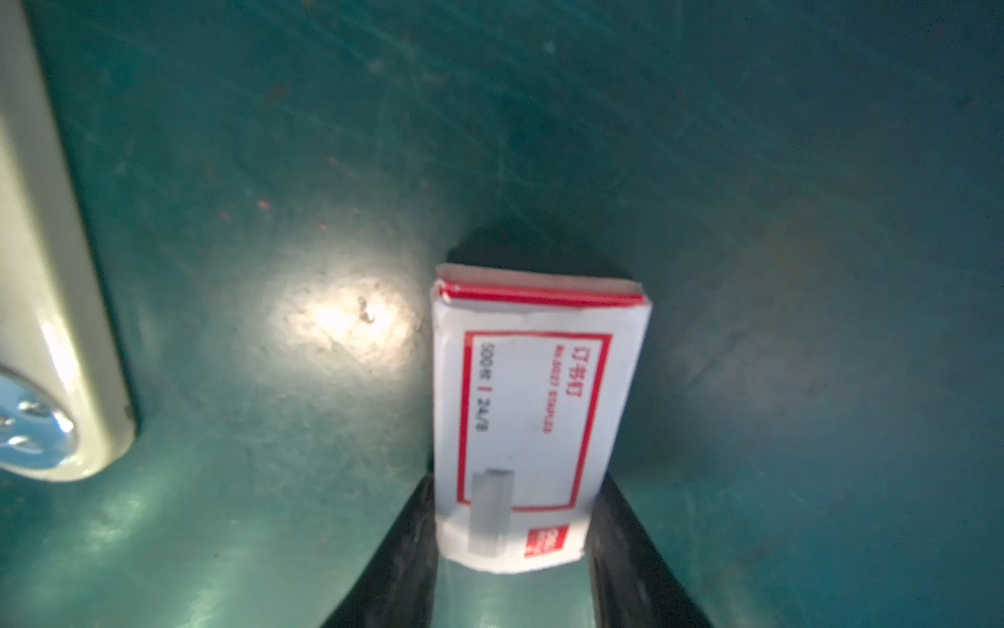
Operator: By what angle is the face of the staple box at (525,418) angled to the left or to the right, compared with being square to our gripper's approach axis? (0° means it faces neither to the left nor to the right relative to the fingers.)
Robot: right by 3 degrees
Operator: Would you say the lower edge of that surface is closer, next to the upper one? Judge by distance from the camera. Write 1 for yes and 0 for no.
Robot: 0
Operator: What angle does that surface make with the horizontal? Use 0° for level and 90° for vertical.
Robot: 6 degrees
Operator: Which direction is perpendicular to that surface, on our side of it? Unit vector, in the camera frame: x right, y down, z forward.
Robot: [0.05, 0.42, -0.91]
